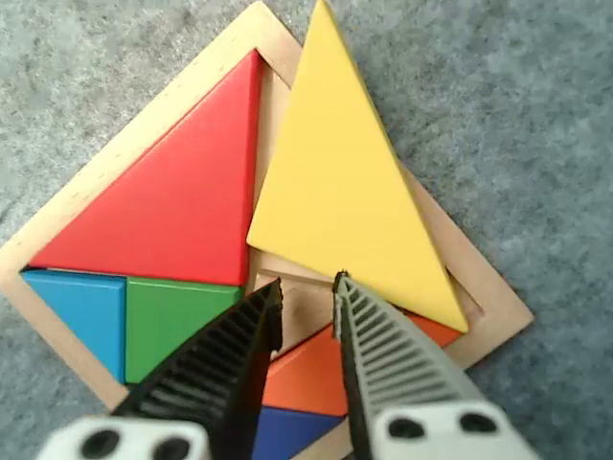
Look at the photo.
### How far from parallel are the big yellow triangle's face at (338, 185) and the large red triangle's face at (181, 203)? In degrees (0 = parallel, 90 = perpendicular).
5°

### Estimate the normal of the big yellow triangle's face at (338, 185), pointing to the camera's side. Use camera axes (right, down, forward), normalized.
(-0.18, 0.18, -0.97)

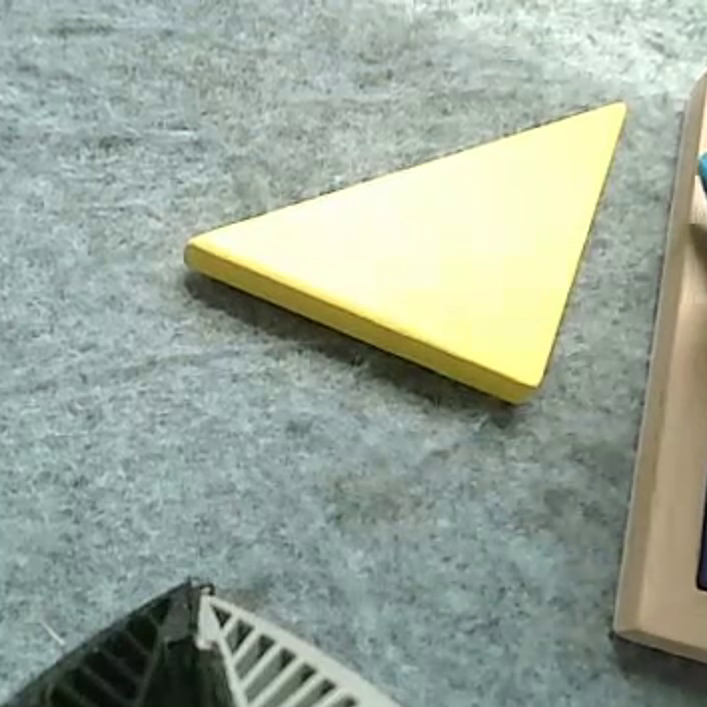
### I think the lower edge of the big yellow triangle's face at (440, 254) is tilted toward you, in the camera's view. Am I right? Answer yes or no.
yes

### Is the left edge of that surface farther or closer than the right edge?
closer

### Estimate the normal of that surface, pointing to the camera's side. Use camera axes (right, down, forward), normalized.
(0.22, -0.41, -0.88)

